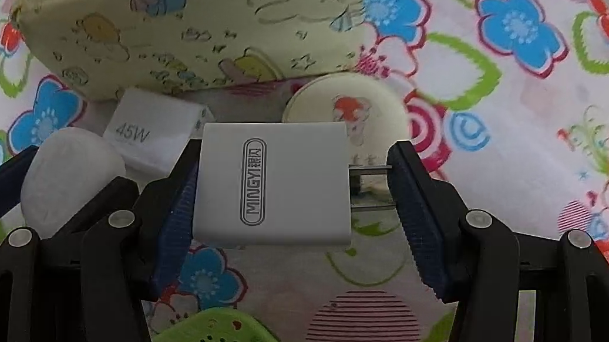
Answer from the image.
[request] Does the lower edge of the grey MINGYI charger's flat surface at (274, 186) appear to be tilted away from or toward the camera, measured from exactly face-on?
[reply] Toward
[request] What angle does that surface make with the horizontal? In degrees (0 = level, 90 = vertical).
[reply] 1°
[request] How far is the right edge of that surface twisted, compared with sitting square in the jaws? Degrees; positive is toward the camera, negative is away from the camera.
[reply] 5
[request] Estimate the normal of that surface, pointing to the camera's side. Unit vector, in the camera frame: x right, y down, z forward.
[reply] [-0.07, -0.32, -0.95]
